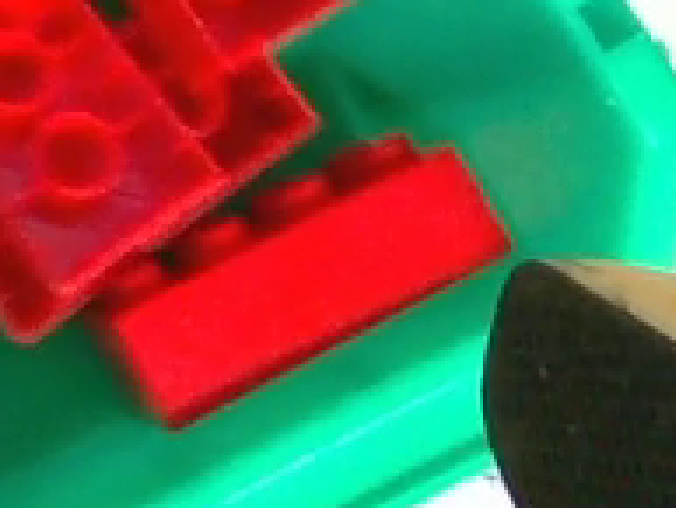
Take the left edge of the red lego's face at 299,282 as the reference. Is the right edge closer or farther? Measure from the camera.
farther
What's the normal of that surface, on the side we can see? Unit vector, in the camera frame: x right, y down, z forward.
(0.33, -0.03, -0.94)
